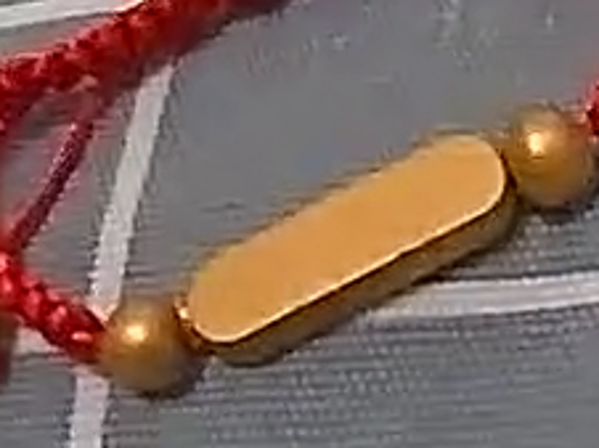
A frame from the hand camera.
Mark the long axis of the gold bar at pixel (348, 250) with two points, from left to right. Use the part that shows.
(190, 334) and (508, 169)
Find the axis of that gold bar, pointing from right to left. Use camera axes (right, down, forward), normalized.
x=-0.89, y=0.44, z=0.09
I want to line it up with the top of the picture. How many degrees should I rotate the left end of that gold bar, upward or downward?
turn it 27° up
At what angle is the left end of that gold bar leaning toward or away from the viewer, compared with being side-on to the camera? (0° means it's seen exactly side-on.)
4° away
